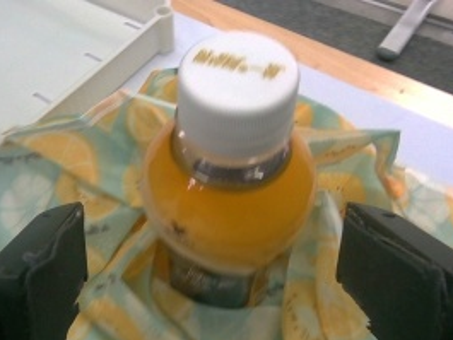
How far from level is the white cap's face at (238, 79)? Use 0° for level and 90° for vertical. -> 4 degrees
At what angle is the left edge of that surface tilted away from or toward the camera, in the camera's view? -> 6 degrees toward
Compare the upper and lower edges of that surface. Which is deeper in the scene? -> upper
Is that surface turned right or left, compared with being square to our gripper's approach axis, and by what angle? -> 4 degrees left
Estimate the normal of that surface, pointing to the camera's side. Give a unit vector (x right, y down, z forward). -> x=0.07, y=-0.52, z=-0.85
